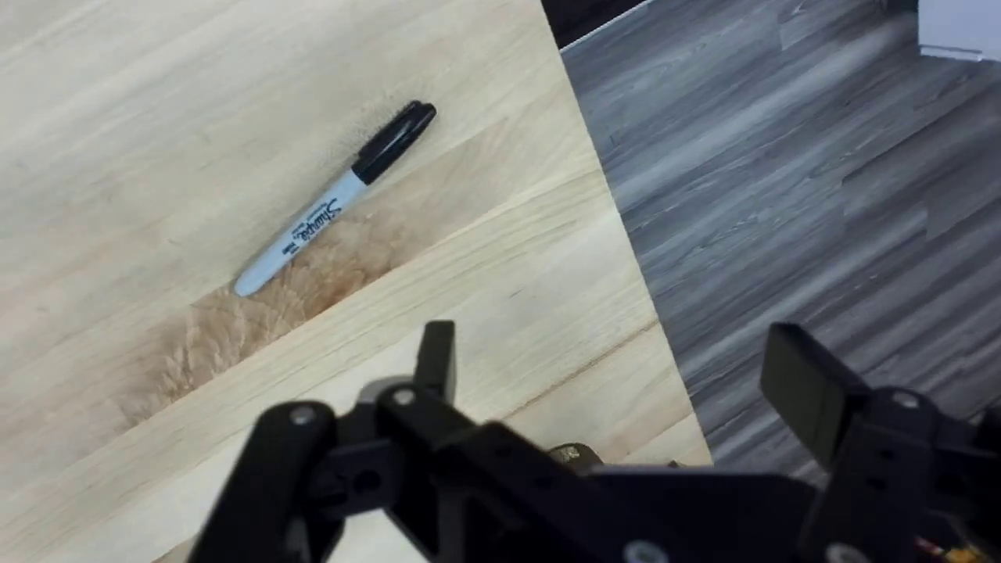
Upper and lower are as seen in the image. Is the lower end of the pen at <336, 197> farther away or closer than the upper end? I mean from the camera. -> Farther away.
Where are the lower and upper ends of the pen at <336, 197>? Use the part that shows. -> <239, 296> and <429, 102>
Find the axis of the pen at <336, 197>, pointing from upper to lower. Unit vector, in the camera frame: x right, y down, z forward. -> [-0.71, 0.70, 0.08]
